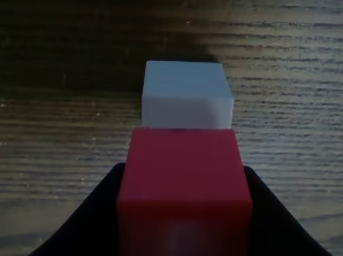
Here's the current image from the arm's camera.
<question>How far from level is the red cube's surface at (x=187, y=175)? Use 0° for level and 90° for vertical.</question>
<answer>86°</answer>
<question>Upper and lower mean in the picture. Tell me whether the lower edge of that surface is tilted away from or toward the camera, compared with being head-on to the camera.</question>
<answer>toward the camera</answer>
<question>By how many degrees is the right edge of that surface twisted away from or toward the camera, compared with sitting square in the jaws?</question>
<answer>away from the camera by 3°</answer>
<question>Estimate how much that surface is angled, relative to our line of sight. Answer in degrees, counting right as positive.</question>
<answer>4</answer>
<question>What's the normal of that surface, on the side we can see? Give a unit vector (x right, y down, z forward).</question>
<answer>[0.03, -0.82, -0.57]</answer>
